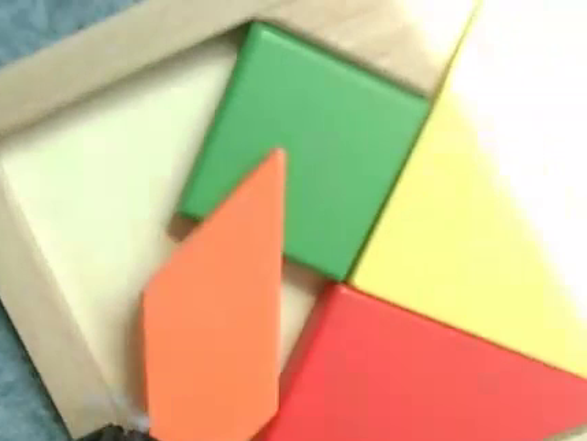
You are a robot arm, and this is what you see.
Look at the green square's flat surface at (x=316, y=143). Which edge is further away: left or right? The right edge
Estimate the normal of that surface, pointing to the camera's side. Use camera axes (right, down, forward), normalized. x=0.22, y=0.06, z=-0.97
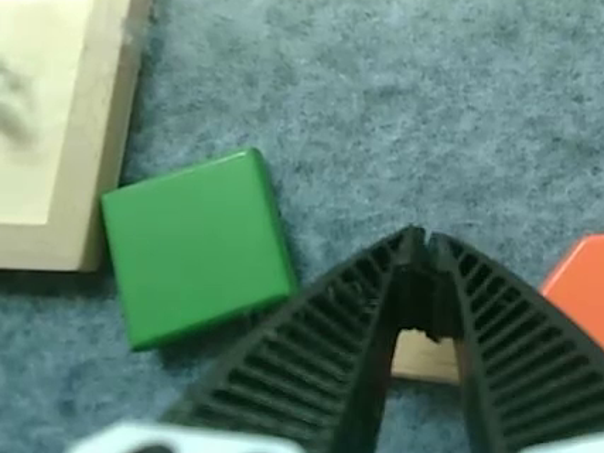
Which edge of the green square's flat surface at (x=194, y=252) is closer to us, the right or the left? The right edge
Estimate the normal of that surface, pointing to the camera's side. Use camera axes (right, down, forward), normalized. x=-0.26, y=-0.12, z=-0.96
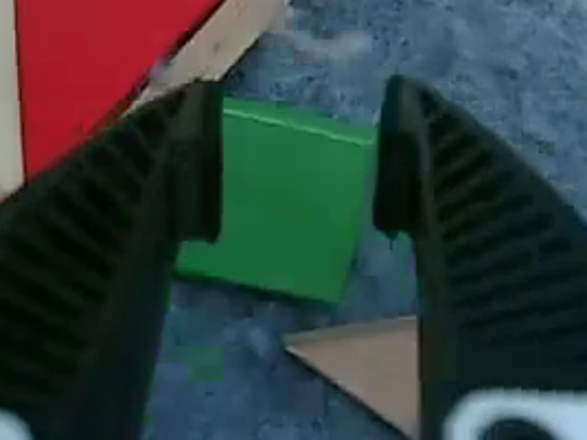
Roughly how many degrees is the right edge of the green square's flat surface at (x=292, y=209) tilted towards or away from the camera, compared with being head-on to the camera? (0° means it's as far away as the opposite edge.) 3° away from the camera
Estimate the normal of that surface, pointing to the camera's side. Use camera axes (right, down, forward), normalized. x=0.05, y=0.31, z=-0.95
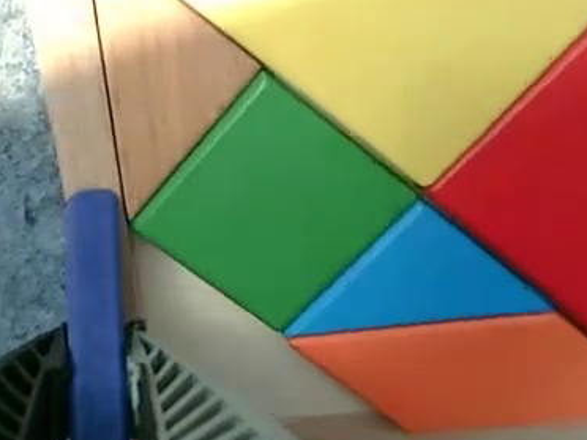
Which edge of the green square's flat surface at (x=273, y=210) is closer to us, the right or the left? The left edge
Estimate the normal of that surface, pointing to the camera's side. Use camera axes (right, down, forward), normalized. x=0.17, y=0.41, z=-0.90
